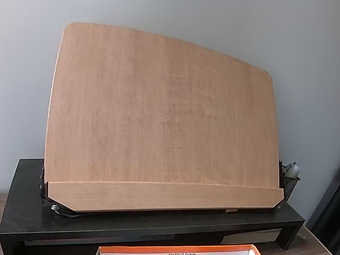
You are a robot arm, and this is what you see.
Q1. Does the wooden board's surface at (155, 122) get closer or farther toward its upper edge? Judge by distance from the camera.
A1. Farther

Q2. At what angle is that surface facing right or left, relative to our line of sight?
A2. 22° right

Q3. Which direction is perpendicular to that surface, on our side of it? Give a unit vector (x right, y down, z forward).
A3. (0.42, -0.26, -0.87)

